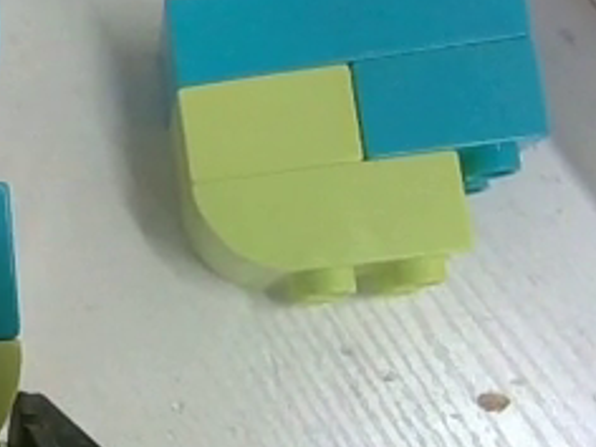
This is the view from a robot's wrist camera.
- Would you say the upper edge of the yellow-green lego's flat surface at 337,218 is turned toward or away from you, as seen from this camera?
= away
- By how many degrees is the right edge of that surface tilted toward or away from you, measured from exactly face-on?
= away by 12 degrees
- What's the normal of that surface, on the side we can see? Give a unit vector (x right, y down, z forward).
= (0.17, -0.17, -0.97)
